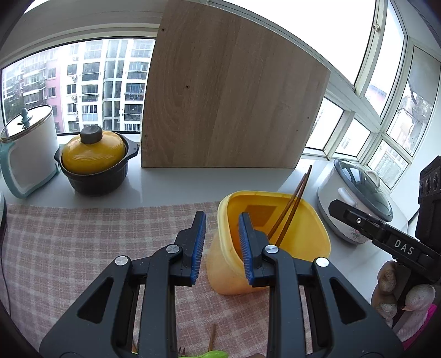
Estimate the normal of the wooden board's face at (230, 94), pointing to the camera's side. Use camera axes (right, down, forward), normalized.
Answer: x=0.37, y=0.58, z=-0.73
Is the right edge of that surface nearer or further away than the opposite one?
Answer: Further away.
